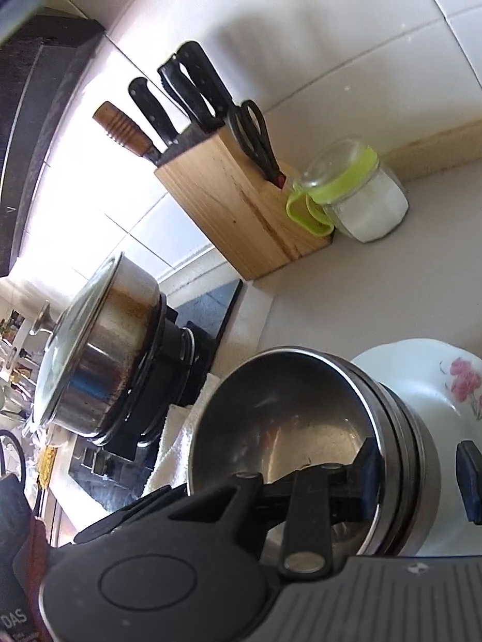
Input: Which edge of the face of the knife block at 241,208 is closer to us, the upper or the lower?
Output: Upper
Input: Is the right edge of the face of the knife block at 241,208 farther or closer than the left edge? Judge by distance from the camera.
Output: Closer
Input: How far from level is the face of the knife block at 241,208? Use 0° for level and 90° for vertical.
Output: 89°
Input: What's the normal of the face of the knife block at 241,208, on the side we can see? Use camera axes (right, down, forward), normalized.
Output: (-0.27, 0.83, -0.49)
